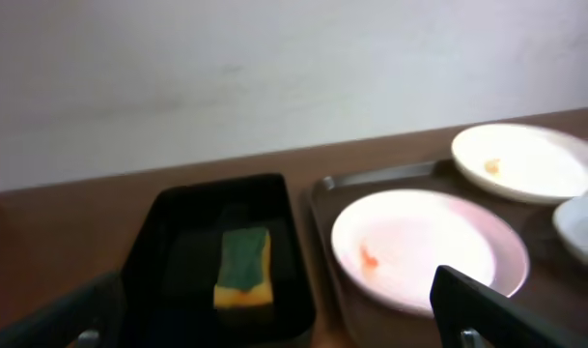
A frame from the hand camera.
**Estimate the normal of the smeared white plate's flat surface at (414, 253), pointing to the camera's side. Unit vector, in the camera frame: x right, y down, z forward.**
[-0.09, -0.86, -0.50]

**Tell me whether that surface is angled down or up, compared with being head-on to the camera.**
up

